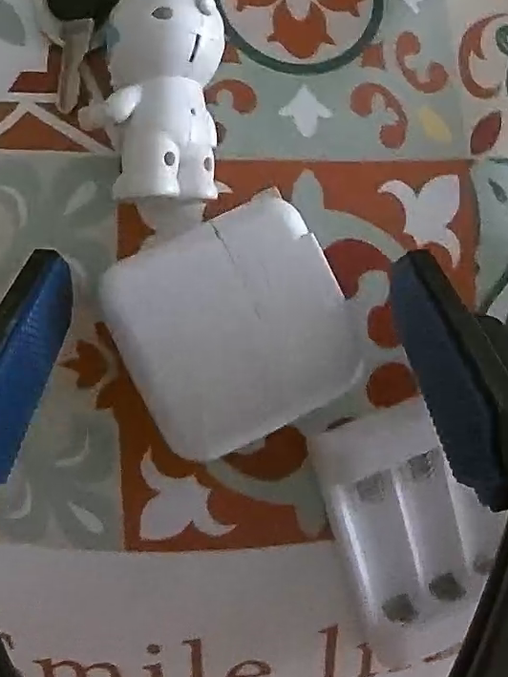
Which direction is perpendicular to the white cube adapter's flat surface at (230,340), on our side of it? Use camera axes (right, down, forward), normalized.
(0.17, 0.13, -0.98)
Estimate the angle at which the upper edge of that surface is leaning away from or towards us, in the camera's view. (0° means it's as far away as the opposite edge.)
8 degrees towards us.
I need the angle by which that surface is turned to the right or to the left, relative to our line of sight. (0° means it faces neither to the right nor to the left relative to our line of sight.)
8 degrees to the right.
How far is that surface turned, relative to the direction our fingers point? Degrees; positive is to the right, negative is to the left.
8
